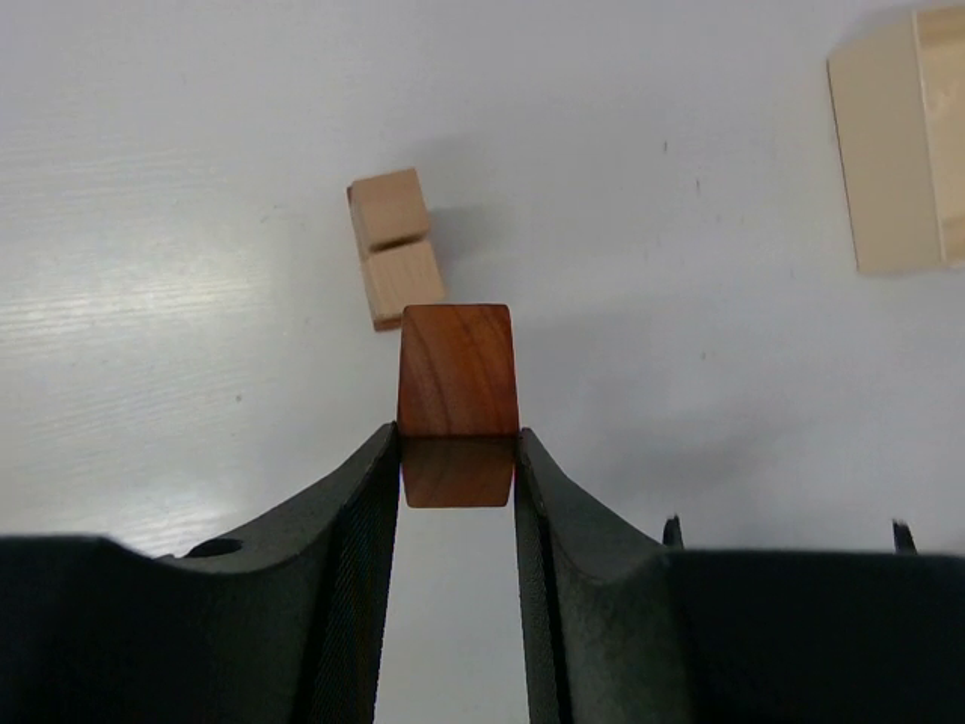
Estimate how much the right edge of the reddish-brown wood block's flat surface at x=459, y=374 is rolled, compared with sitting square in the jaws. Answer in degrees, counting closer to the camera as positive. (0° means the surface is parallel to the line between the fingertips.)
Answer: -4
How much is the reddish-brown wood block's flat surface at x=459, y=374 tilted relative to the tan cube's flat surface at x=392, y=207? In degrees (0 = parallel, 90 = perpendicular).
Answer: 28 deg
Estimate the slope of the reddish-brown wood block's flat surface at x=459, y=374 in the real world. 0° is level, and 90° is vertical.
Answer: 28 deg
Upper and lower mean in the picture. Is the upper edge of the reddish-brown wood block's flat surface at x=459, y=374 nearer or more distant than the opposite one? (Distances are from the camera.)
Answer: more distant
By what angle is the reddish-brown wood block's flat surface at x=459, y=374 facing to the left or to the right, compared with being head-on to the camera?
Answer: right by 2 deg
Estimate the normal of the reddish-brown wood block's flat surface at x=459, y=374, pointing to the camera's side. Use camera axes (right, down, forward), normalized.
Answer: (0.07, -0.38, -0.92)
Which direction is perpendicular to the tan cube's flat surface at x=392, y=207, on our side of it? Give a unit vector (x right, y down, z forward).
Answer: (0.21, 0.08, -0.97)
